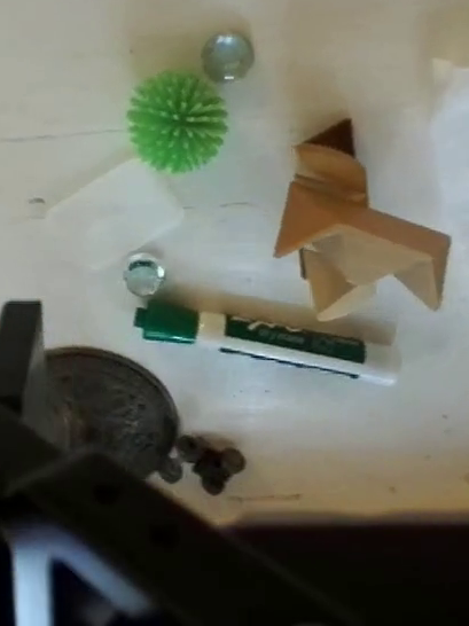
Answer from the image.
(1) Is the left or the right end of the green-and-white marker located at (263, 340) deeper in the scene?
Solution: The right end.
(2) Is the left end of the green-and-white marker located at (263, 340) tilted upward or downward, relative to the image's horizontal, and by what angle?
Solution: 11° upward.
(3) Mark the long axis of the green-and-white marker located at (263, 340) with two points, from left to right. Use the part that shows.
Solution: (135, 316) and (399, 366)
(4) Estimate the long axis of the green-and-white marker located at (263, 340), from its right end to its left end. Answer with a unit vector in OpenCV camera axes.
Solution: [-0.97, -0.18, -0.14]
